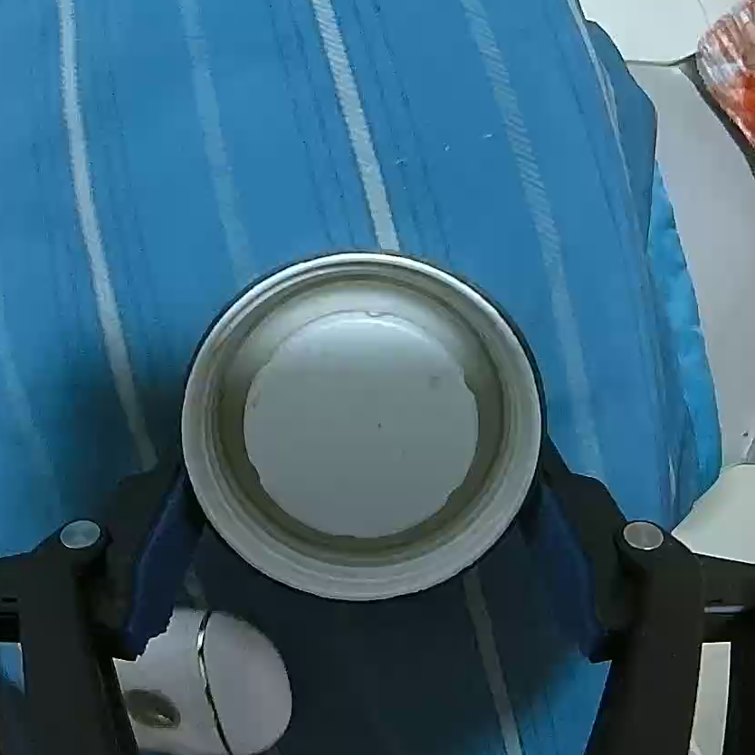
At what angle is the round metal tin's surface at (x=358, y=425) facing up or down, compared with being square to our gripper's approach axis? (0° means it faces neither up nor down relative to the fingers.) 22° up
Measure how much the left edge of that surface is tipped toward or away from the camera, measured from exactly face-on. 0°
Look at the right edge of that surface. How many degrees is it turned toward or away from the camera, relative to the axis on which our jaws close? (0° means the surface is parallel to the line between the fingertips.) 0°
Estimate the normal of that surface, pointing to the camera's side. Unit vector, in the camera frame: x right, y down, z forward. [0.04, 0.05, -1.00]
